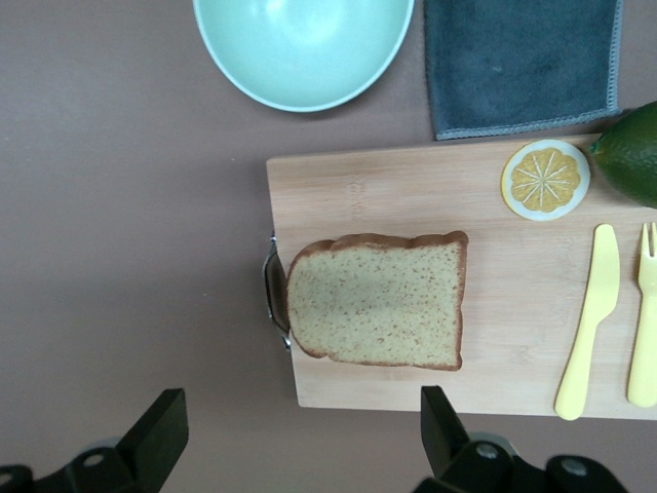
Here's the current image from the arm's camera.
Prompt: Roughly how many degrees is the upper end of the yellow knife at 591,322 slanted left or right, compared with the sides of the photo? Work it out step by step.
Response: Ends: upper 616,225; lower 564,419
Result: Right by 15°

